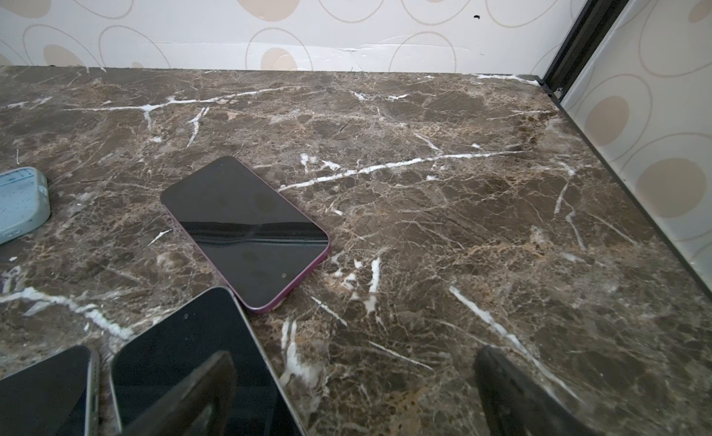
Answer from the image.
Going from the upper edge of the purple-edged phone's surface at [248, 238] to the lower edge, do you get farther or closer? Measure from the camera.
Closer
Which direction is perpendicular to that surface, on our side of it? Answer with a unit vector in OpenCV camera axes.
(0.00, -0.62, -0.79)
